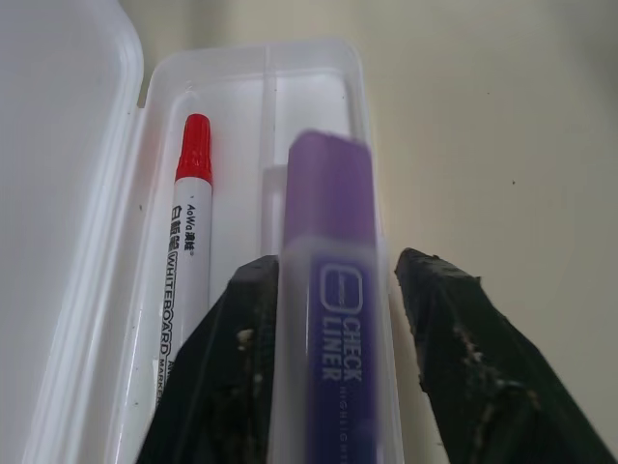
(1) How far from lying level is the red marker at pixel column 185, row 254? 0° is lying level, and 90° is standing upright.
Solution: 1 degree
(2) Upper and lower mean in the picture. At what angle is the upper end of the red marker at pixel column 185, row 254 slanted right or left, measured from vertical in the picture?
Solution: 7 degrees right
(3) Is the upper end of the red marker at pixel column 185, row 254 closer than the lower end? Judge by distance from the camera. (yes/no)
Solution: No
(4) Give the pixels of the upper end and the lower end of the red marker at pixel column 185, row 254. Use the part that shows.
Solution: column 202, row 114 and column 169, row 401
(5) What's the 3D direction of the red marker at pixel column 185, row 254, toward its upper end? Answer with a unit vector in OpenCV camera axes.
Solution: x=-0.03, y=-0.91, z=0.42
